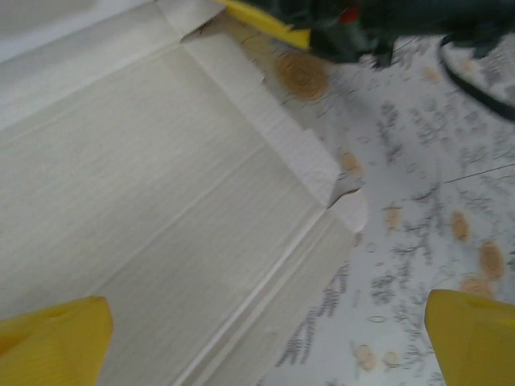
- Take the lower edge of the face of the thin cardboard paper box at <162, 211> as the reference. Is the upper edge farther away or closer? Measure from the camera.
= Farther away.
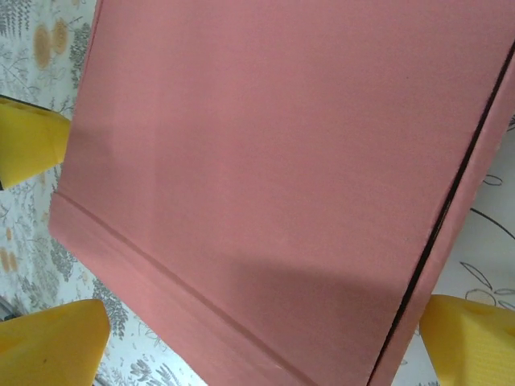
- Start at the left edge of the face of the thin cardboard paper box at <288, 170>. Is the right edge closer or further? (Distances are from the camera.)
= Closer.
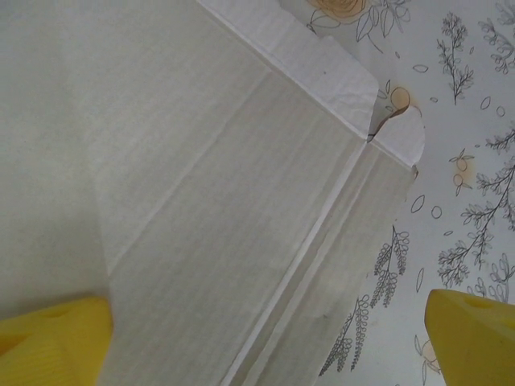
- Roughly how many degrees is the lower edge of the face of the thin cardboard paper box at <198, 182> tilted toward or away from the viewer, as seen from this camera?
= 12 degrees toward.
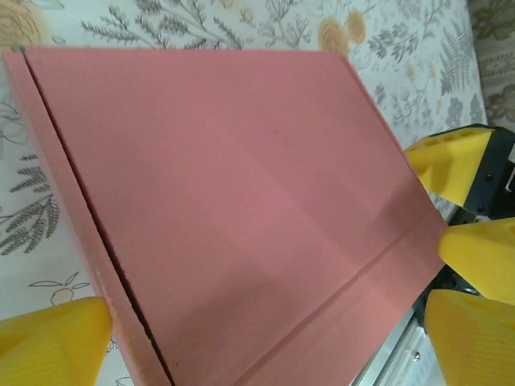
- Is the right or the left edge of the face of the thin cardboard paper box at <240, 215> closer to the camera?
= Left.
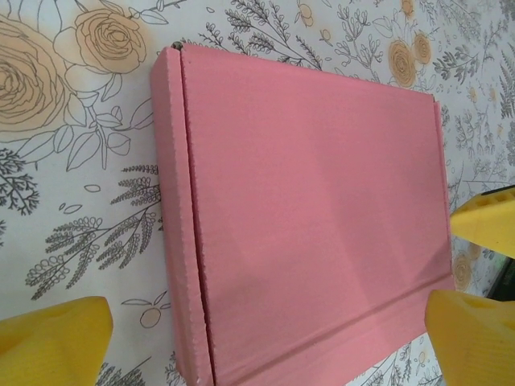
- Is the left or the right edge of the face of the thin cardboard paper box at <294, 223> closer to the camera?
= Left.
